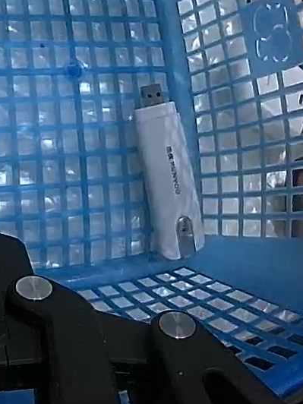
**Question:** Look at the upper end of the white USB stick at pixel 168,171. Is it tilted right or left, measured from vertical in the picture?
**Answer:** Left

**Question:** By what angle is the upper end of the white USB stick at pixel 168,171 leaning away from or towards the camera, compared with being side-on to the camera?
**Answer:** 4° towards the camera

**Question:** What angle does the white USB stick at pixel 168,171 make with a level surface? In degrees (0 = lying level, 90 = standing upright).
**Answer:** 1°

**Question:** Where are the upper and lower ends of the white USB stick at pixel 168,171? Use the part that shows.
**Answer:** 150,85 and 181,258

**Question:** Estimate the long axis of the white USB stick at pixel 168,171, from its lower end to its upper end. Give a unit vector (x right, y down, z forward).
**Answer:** (-0.19, -0.97, -0.12)

